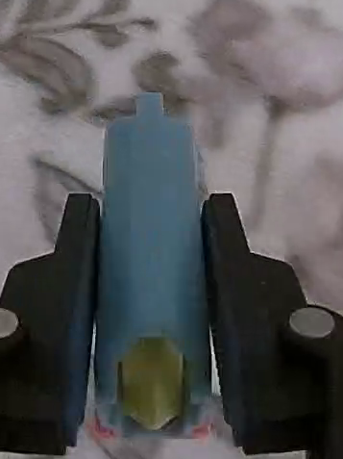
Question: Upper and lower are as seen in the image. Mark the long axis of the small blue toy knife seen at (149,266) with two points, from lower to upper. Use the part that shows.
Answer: (147,436) and (150,93)

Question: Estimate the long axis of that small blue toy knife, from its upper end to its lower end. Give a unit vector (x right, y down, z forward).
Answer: x=0.02, y=0.88, z=-0.48

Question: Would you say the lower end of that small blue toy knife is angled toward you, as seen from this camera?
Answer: Yes

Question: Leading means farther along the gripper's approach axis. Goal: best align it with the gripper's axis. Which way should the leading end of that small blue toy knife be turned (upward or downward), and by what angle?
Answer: Turn it 30 degrees downward

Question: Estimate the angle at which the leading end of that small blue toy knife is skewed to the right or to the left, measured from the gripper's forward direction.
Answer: 1 degree to the right

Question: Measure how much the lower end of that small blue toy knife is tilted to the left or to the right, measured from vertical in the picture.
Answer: 0 degrees

